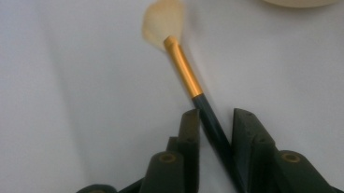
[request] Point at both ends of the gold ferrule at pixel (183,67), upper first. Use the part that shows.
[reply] (168,37) and (196,95)
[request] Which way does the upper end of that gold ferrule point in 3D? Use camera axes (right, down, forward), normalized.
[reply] (-0.42, -0.89, 0.20)
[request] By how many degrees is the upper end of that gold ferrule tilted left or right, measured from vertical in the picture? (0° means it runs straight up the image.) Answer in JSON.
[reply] {"direction": "left", "degrees": 26}
